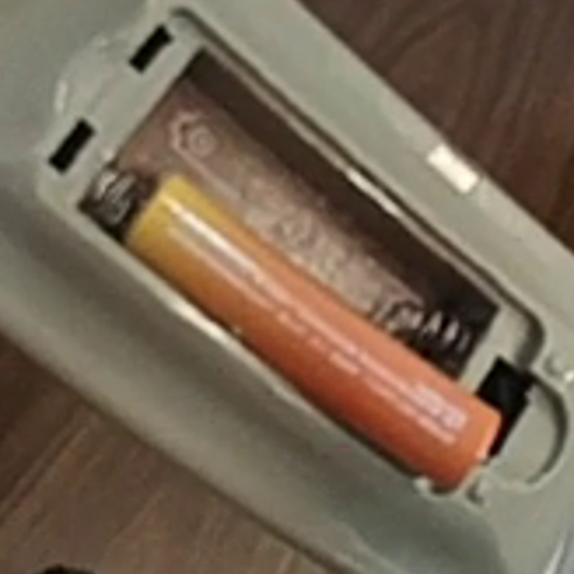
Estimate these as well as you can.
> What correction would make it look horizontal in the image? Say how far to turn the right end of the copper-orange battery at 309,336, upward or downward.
Turn it 39° up
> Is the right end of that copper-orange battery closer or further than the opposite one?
Further
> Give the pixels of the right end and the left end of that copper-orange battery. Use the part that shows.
479,466 and 145,200
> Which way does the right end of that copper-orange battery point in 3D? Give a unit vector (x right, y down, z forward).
x=0.77, y=0.63, z=0.13
